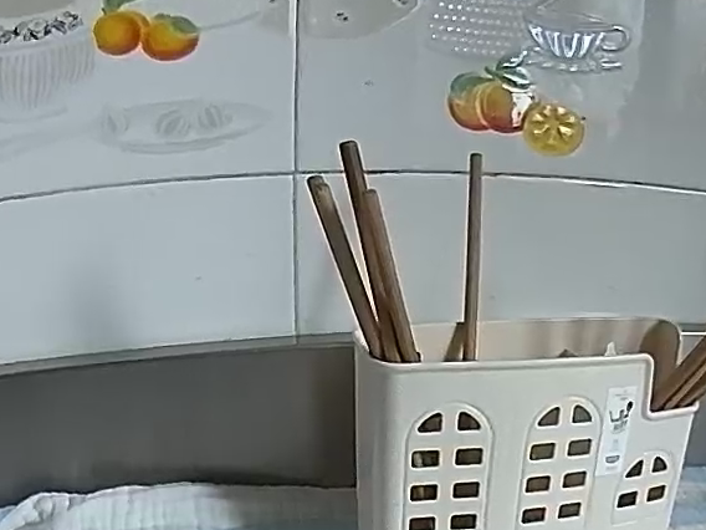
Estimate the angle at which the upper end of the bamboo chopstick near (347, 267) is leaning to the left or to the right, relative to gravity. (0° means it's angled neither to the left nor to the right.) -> To the left by 18°
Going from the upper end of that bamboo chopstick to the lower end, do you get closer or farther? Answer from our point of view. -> Farther
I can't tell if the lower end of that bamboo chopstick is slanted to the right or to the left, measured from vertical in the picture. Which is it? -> To the right
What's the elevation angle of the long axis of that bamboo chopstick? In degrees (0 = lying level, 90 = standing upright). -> 65°
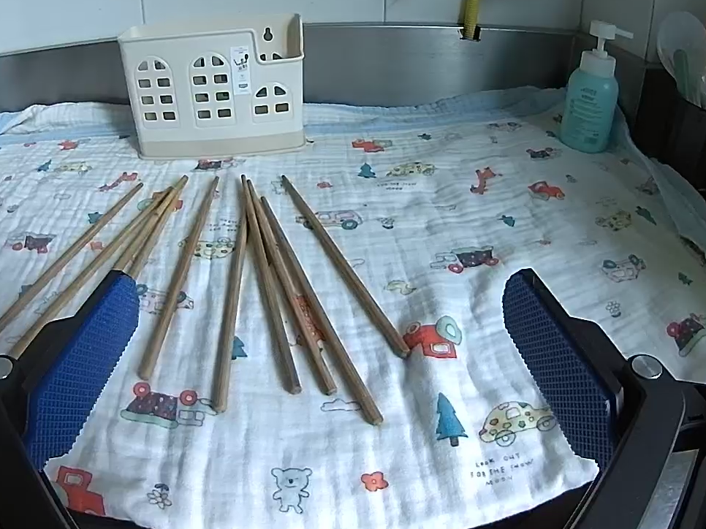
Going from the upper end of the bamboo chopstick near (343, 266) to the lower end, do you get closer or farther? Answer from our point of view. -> Closer
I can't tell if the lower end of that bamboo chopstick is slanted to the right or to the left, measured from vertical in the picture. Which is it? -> To the right
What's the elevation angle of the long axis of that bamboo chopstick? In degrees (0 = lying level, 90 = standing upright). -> 0°
